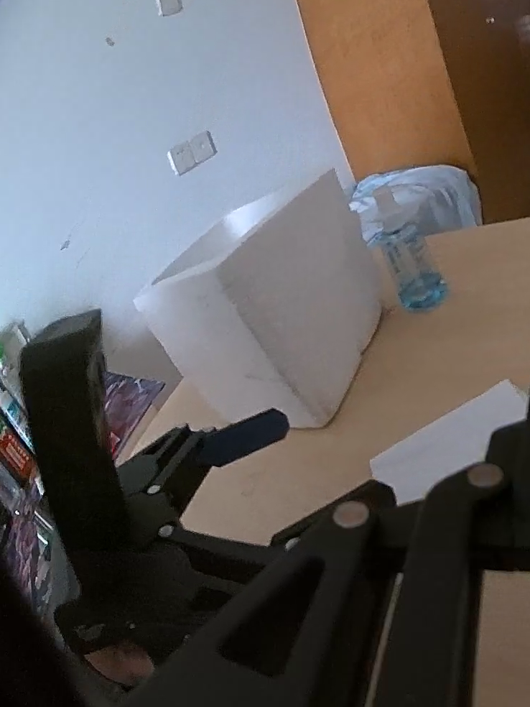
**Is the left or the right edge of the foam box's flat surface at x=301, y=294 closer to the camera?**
left

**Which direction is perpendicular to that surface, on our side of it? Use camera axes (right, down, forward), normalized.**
x=0.65, y=-0.06, z=-0.76

